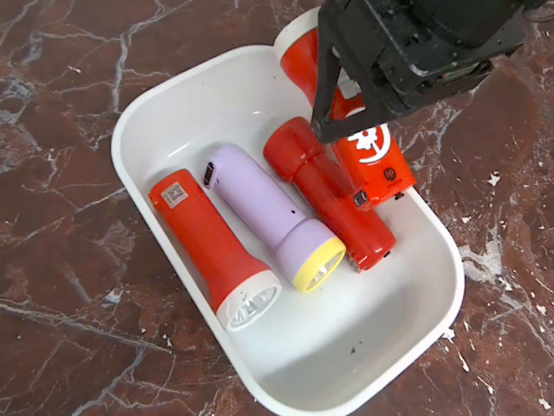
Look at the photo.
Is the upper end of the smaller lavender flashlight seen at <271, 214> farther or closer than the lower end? farther
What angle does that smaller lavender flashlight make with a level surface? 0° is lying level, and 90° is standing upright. 6 degrees
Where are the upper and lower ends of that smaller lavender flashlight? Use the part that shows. <213, 151> and <328, 276>
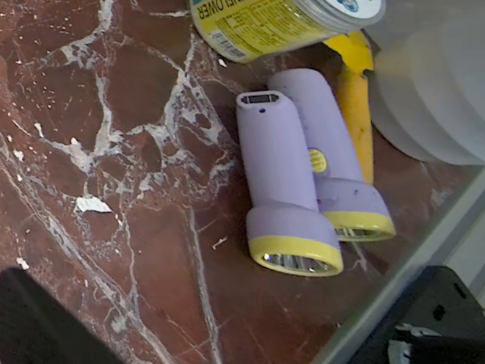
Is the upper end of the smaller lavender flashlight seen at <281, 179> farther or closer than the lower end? farther
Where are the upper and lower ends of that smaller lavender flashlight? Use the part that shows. <261, 91> and <303, 275>
